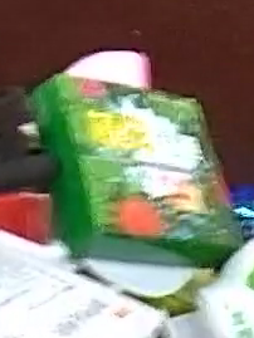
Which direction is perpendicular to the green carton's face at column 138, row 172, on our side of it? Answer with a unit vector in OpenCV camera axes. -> x=0.56, y=-0.46, z=-0.69
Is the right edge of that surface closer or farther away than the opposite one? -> Farther away
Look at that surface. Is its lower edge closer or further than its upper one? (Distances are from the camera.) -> Closer
